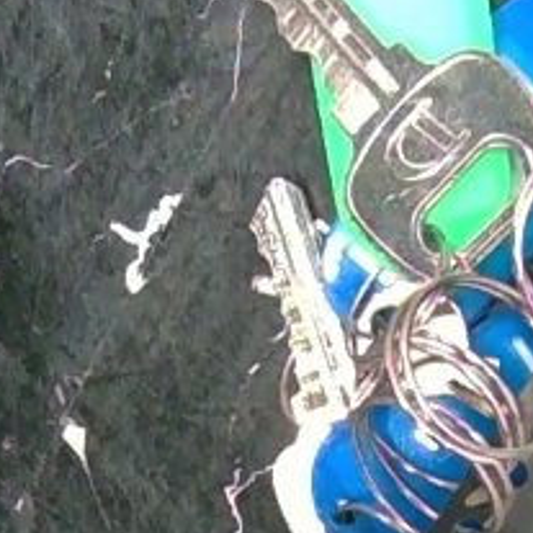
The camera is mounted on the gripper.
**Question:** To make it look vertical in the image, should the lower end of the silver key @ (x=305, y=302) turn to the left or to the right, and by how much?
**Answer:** turn it 16° left

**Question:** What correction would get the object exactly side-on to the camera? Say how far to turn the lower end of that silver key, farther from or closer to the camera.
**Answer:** turn it 4° farther from the camera

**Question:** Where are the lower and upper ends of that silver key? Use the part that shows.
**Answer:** (x=337, y=419) and (x=271, y=179)

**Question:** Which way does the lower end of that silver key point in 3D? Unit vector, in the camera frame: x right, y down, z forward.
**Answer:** (0.27, 0.96, -0.10)

